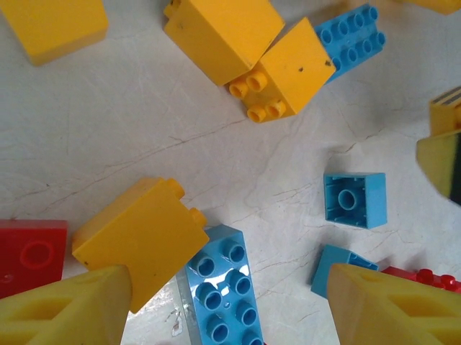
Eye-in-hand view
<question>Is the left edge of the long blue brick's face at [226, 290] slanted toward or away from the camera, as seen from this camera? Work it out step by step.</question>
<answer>Normal (right, down, forward): (0.49, 0.00, -0.87)
Result: toward</answer>
